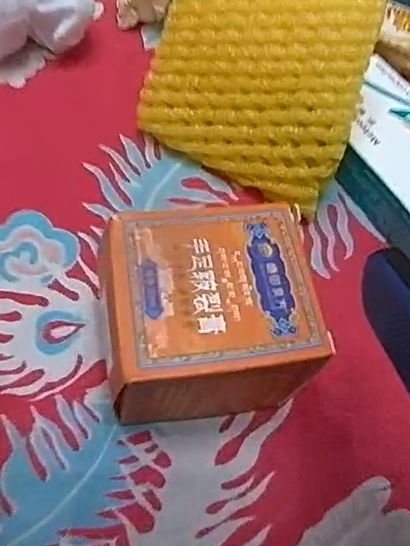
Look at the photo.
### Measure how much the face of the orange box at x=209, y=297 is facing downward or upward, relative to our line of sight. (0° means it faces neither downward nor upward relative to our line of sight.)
26° up

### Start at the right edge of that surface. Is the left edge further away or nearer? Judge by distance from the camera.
nearer

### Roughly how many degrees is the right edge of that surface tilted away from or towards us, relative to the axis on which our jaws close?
2° away

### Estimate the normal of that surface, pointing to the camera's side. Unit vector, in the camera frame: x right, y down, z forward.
(0.14, -0.47, -0.87)

